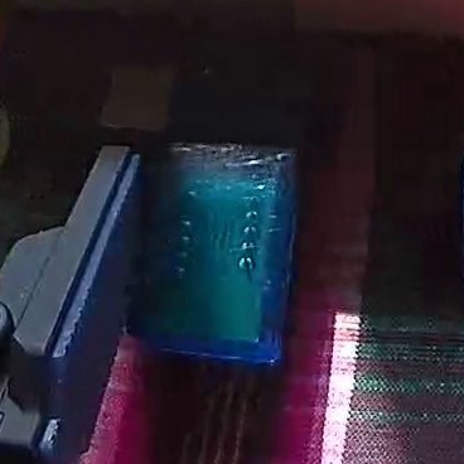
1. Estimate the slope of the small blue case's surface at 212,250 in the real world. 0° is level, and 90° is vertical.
7°.
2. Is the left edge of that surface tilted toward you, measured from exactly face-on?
No.
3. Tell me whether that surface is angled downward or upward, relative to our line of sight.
Up.
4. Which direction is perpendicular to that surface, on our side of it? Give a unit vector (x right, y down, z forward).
(-0.21, -0.25, -0.95)
